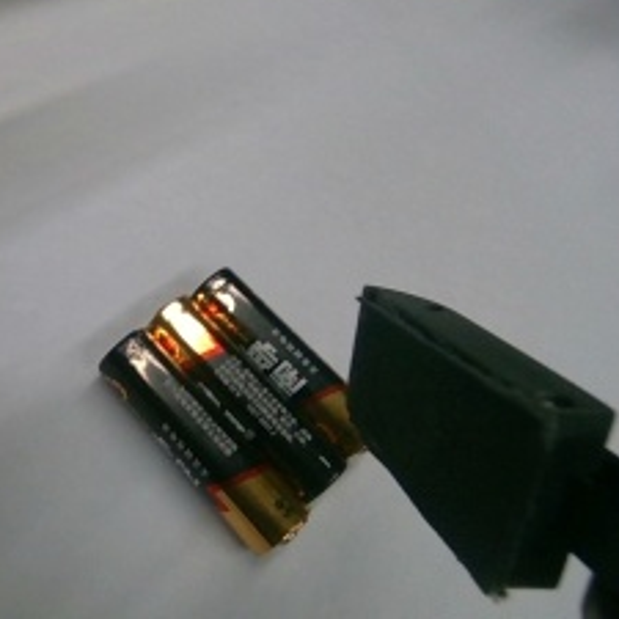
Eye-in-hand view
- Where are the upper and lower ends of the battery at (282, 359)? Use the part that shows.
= (206, 279) and (365, 447)
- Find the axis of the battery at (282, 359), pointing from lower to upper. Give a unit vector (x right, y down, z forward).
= x=-0.68, y=-0.73, z=0.07
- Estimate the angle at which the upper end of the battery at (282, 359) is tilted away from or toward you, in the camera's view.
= 2 deg away from me.
